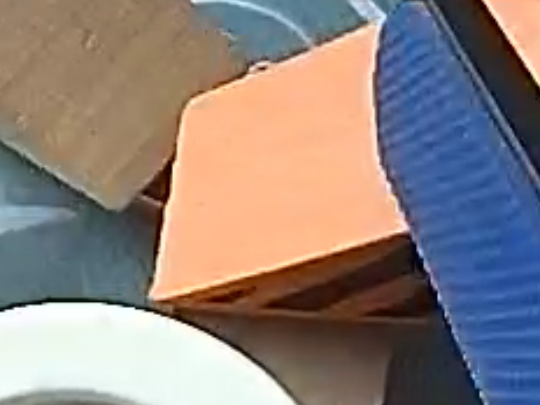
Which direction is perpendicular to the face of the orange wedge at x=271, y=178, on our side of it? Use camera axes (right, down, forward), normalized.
[-0.64, -0.41, -0.65]
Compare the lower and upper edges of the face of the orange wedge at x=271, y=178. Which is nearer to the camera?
The lower edge.
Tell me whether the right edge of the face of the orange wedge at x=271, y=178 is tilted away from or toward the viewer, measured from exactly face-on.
Toward the viewer.
